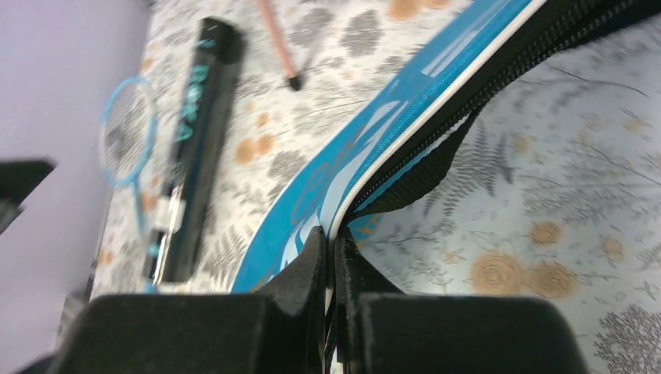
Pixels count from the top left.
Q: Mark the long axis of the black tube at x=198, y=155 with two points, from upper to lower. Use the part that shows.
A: x=225, y=23 and x=172, y=285
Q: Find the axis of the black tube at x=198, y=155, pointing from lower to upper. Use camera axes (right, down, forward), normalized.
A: [0.17, -0.98, 0.07]
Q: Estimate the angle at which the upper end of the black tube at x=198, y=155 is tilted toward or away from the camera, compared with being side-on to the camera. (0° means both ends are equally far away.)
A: away from the camera by 6°
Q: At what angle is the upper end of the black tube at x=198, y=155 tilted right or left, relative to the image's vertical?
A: right by 11°
